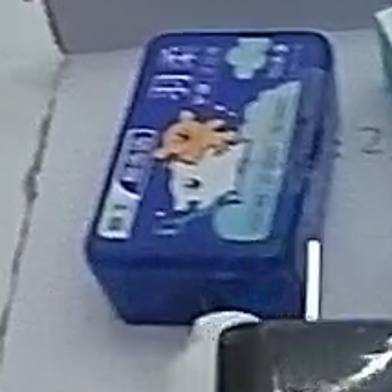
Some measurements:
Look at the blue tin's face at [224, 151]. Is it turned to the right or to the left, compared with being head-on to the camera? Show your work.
Normal (right, down, forward): x=-0.21, y=-0.64, z=-0.74
Result: left
